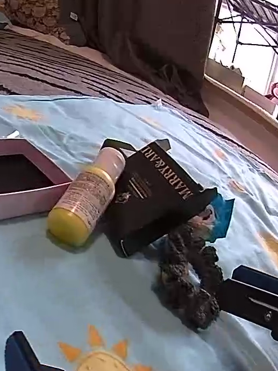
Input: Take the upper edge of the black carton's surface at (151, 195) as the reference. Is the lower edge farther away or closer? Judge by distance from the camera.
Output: Closer.
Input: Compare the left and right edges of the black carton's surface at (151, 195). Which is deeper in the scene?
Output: The left edge.
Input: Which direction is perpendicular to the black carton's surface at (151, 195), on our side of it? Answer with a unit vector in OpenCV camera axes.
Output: (-0.27, -0.66, -0.70)
